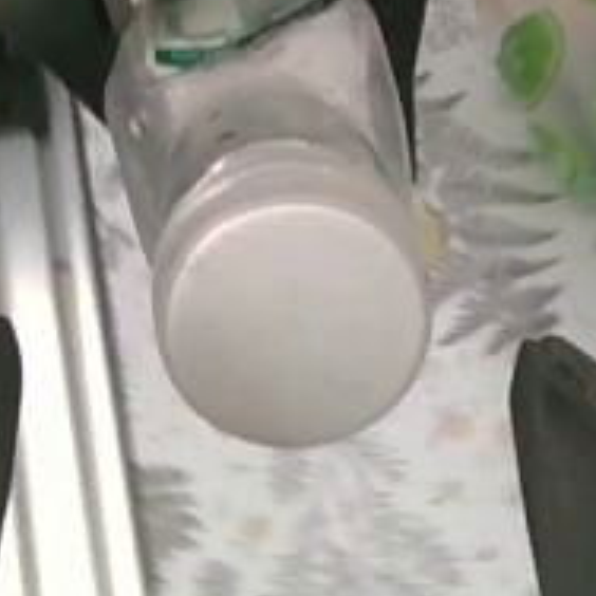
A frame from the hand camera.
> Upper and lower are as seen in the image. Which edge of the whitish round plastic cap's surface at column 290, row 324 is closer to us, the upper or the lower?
upper
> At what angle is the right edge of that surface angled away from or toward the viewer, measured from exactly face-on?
5° away
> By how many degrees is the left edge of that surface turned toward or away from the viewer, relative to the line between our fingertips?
5° toward
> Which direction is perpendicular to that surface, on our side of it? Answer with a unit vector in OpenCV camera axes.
x=0.09, y=0.38, z=-0.92
